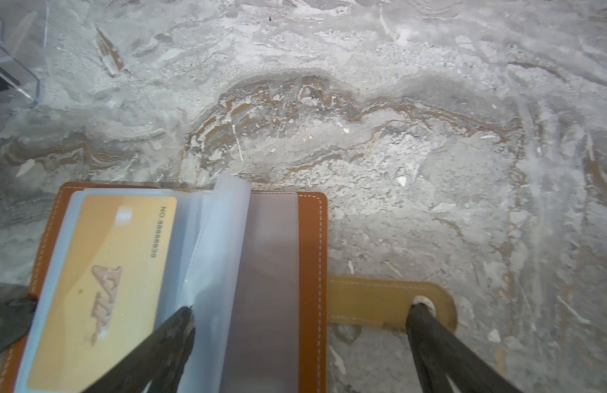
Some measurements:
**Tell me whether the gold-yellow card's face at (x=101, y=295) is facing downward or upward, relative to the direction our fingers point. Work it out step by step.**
Normal (right, down, forward): [-0.03, -0.30, -0.95]
Fingers: [-0.03, -0.46, 0.89]
Result: up

